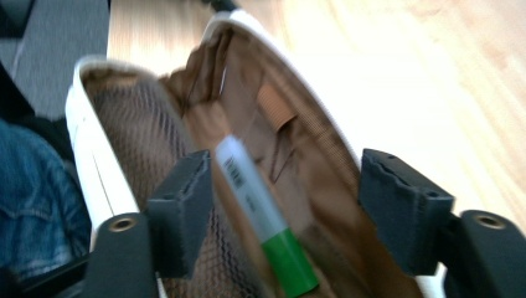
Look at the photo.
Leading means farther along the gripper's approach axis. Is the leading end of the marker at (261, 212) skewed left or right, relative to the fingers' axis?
Left.
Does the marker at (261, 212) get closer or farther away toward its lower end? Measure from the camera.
Closer.
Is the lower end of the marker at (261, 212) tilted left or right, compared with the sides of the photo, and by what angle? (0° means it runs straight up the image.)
28 degrees right.
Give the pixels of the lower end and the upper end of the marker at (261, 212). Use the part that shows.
(306, 293) and (222, 139)
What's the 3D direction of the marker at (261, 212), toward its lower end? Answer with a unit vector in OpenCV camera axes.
[0.47, 0.76, -0.45]
